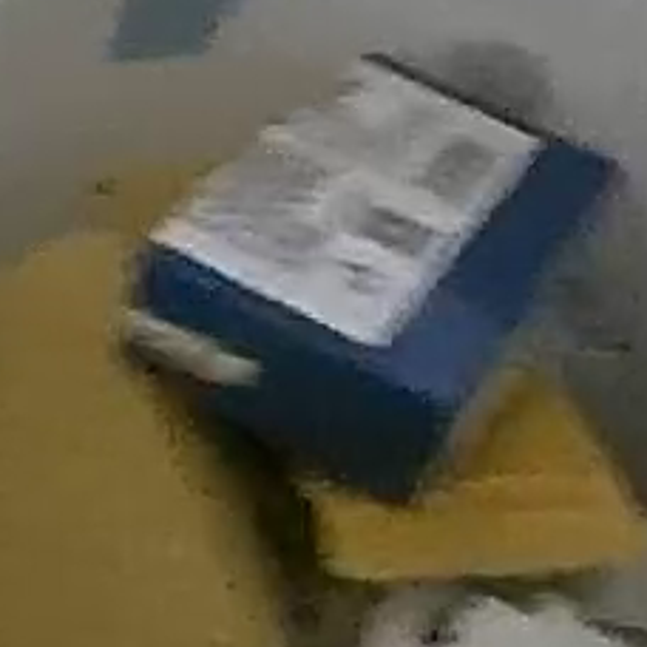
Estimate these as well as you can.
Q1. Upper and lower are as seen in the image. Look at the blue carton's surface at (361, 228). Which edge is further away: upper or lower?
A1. Upper

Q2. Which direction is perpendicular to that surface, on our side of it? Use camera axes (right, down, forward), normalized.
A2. (0.27, -0.73, -0.63)

